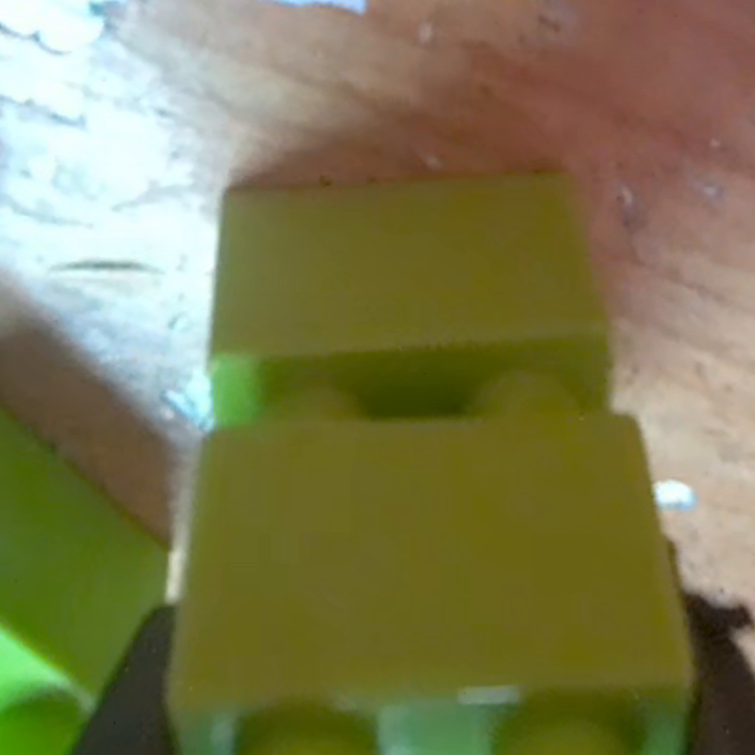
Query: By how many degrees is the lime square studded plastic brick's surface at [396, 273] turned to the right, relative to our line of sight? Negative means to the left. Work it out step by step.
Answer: Normal (right, down, forward): x=-0.06, y=-0.65, z=-0.76
Result: -4
